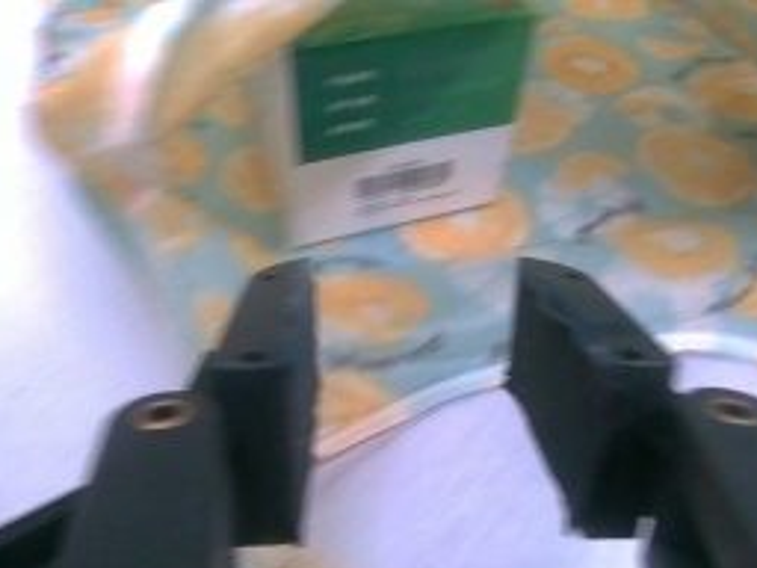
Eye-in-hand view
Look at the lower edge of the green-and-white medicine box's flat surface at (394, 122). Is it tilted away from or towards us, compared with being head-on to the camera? away
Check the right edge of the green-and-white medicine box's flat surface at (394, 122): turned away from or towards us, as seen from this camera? away
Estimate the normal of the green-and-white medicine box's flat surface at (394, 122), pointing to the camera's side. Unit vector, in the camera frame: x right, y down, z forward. [0.33, 0.66, -0.67]
